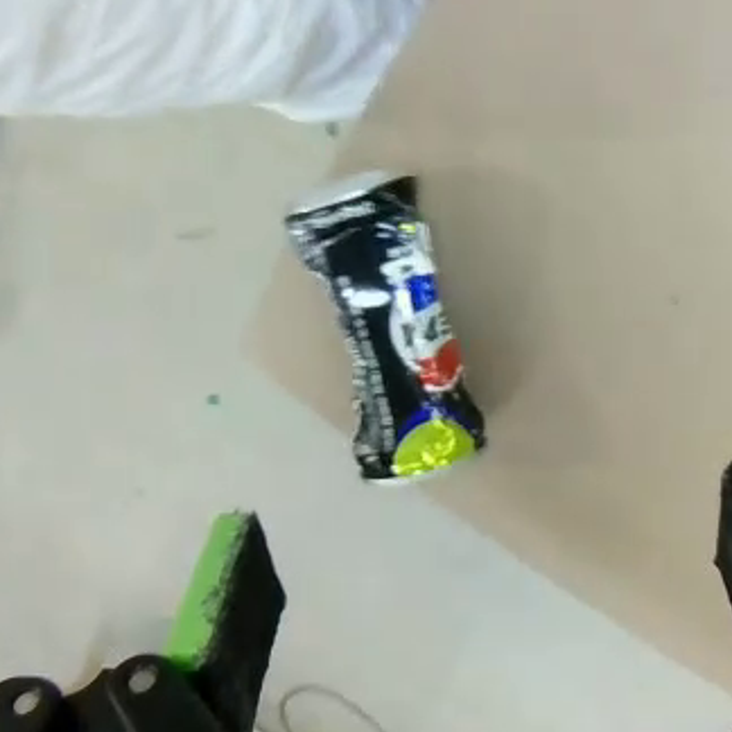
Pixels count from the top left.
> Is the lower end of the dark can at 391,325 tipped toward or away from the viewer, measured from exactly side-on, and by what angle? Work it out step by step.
Ends: lower 435,472; upper 348,178
Axis, upper to lower (right, down, forward): x=0.29, y=0.94, z=0.17
Result: Away by 8 degrees.
